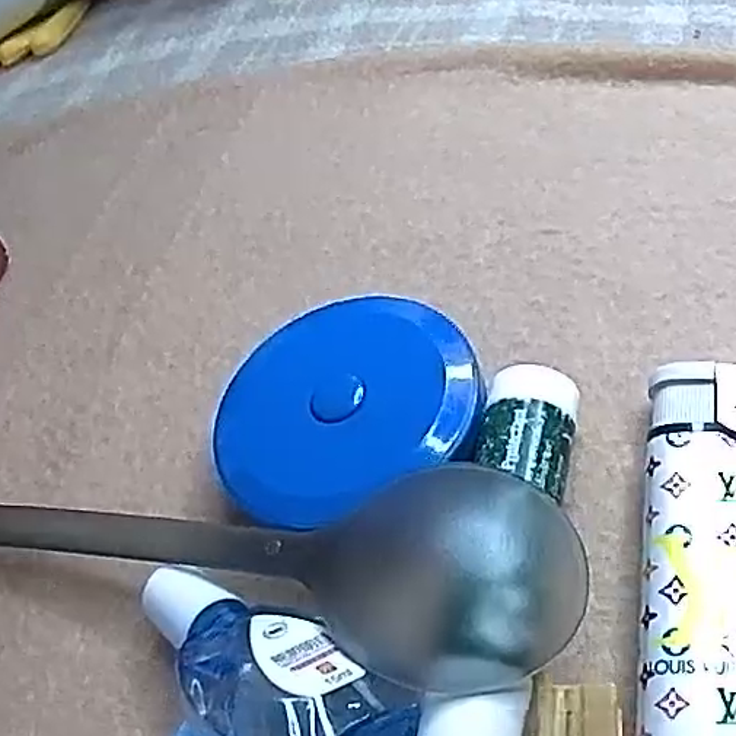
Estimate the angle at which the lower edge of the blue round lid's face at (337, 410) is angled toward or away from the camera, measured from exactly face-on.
toward by 36°

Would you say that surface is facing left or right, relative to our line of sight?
left

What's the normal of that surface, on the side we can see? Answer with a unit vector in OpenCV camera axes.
[-0.31, -0.59, -0.75]

